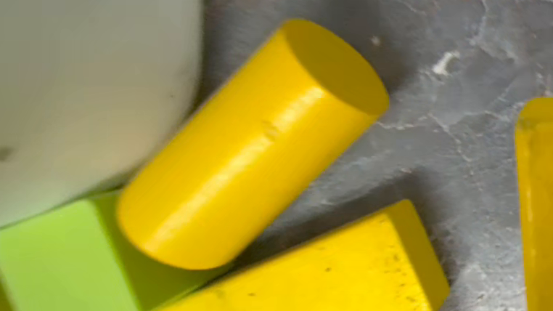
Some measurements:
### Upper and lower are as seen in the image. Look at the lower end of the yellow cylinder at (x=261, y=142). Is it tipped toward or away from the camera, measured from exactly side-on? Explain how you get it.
Ends: lower (x=153, y=258); upper (x=351, y=47)
Axis, upper to lower (right, down, forward): x=-0.55, y=0.66, z=0.51
Result: Away from the camera

